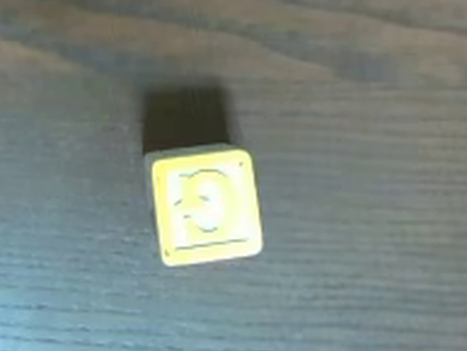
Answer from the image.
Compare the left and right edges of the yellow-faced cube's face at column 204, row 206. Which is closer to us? Left.
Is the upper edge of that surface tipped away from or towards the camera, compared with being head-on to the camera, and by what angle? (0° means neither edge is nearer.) 8 degrees towards.
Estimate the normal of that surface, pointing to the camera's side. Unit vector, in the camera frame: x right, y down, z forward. [0.19, 0.10, -0.98]
